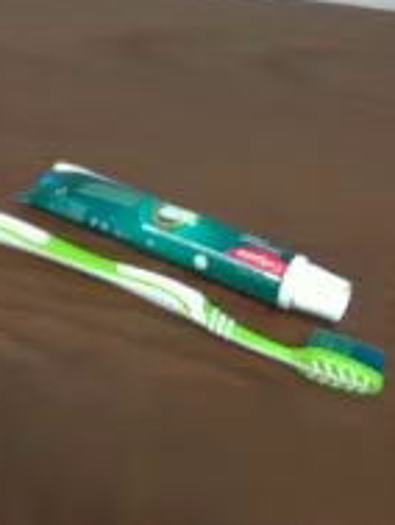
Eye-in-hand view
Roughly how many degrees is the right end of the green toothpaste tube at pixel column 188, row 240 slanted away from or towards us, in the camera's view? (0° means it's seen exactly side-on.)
towards by 22 degrees
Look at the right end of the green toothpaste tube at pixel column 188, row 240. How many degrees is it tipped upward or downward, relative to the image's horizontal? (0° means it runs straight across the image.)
down by 22 degrees
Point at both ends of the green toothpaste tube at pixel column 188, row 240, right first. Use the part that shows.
column 347, row 305 and column 31, row 175
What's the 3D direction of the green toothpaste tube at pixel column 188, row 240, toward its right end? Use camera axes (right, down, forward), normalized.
(0.87, 0.36, -0.35)
